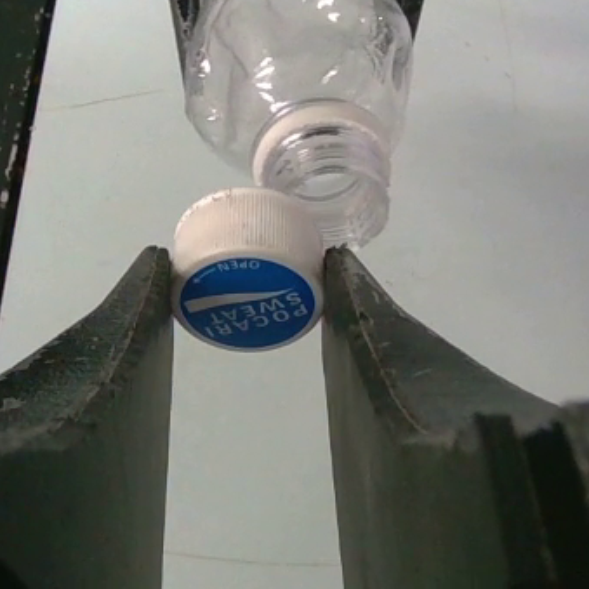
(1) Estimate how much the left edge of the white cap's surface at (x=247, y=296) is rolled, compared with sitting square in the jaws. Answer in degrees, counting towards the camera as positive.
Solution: 0
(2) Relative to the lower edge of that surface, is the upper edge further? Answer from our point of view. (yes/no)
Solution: No
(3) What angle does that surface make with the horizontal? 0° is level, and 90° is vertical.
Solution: 54°
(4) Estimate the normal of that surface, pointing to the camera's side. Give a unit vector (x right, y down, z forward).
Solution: (0.04, 0.67, -0.74)
